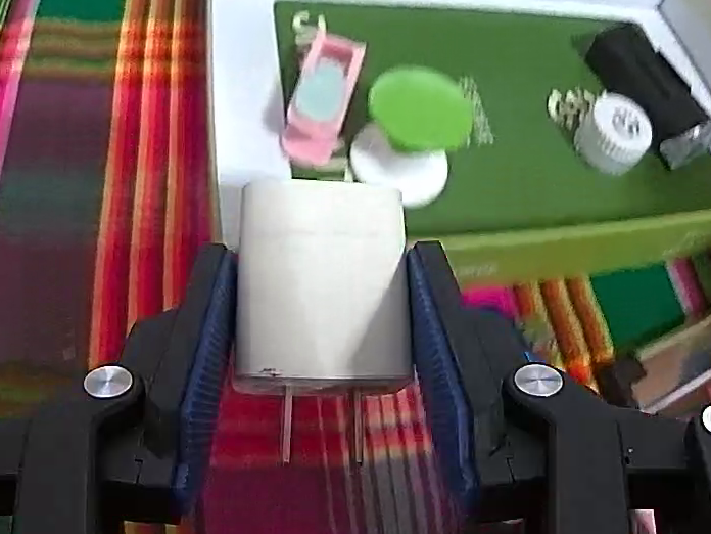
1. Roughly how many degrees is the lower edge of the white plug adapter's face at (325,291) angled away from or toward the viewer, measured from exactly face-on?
Toward by 10 degrees
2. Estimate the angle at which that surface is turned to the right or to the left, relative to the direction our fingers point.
Right by 7 degrees
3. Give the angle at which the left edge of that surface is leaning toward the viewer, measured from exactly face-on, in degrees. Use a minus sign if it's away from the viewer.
7
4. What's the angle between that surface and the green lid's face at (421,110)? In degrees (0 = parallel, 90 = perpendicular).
12 degrees
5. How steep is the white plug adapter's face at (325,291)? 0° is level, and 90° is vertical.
14 degrees
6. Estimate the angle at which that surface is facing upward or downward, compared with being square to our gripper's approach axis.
Up by 43 degrees
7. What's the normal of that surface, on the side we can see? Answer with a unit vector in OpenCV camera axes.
(0.16, -0.21, -0.96)
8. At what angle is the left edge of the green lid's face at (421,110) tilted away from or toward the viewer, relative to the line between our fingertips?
Toward by 9 degrees
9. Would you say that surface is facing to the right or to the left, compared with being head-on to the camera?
Right
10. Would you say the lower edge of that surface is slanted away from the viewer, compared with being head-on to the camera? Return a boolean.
False
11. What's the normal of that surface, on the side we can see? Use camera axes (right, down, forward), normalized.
(0.23, -0.39, -0.89)
